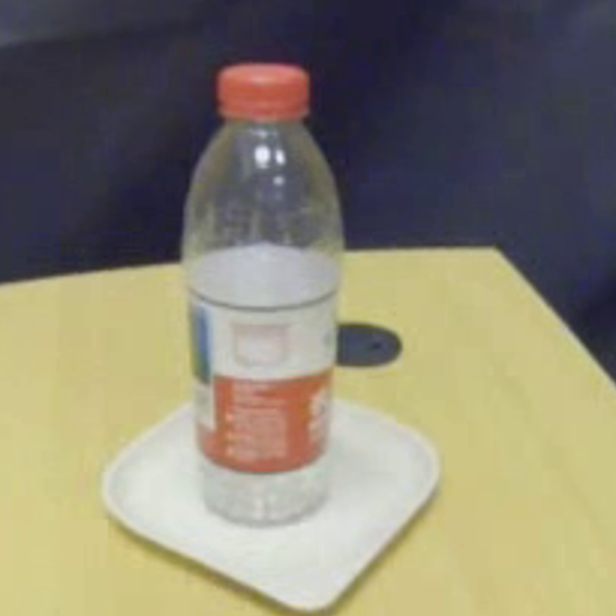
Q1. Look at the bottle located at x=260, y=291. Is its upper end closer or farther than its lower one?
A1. closer

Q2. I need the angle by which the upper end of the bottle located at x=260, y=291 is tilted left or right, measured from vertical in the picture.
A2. 0°

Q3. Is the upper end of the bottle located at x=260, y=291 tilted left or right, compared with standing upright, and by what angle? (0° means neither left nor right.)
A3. 0°

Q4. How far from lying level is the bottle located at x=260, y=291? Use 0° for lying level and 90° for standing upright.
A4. 80°

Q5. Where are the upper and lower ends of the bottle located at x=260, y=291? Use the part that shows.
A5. x=259, y=64 and x=263, y=524

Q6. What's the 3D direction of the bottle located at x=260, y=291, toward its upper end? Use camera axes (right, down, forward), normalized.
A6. x=0.01, y=-0.96, z=-0.27

